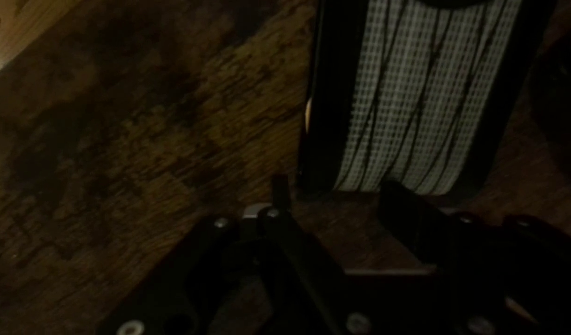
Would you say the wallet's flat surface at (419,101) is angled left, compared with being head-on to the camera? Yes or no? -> no
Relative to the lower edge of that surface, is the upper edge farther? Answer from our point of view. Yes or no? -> no
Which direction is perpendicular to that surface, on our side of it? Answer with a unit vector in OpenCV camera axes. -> [0.08, 0.44, -0.89]
